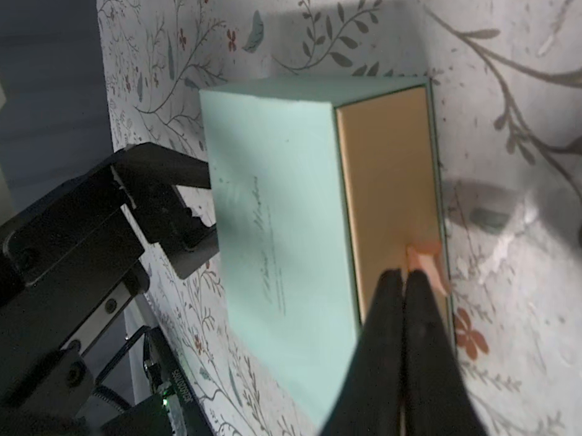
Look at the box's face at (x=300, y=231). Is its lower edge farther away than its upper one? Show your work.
Normal (right, down, forward): x=-0.85, y=0.32, z=-0.42
Result: Yes

